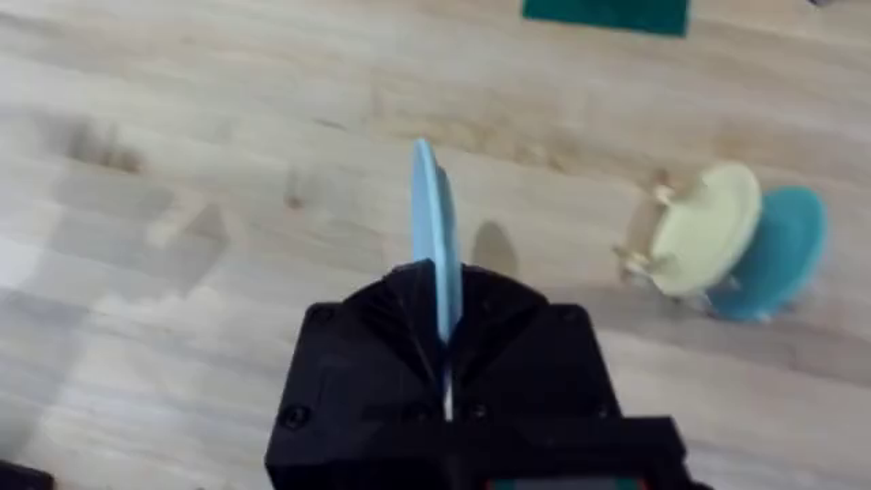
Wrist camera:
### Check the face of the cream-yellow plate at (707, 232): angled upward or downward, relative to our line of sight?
Up.

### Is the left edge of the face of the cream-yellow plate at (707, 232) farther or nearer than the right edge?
Farther.

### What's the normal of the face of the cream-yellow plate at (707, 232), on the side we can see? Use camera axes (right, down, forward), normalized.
x=-0.91, y=-0.40, z=-0.08

